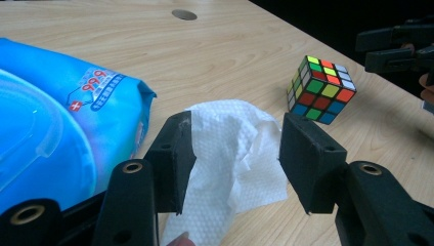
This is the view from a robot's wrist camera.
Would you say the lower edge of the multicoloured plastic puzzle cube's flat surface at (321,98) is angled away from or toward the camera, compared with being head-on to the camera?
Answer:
away
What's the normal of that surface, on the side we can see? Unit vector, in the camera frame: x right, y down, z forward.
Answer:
[-0.17, 0.68, -0.72]
